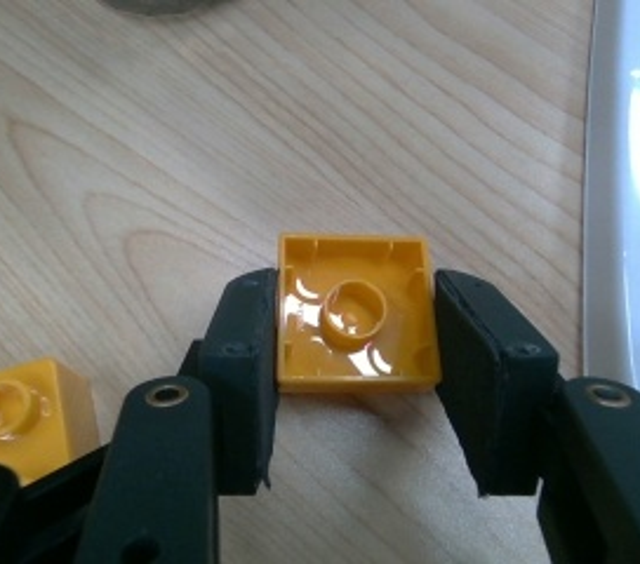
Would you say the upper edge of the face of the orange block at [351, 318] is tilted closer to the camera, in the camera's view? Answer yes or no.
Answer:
No
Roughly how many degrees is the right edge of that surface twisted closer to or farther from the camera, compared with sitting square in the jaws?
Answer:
Farther from the camera by 6°
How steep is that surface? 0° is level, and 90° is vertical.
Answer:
3°
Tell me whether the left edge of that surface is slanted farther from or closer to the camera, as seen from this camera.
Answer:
Closer to the camera
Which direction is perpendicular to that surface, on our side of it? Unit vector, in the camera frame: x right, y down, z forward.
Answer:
(0.12, -0.43, -0.90)
